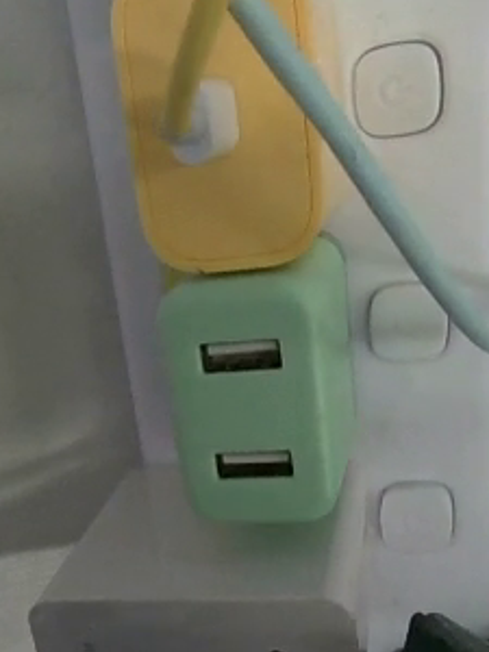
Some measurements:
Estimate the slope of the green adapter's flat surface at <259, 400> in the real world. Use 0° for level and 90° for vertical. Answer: 47 degrees
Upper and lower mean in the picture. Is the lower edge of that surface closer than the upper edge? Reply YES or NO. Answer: NO
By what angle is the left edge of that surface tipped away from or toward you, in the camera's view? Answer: 8 degrees away from me
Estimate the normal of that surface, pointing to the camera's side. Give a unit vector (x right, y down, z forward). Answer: [-0.14, 0.28, -0.95]
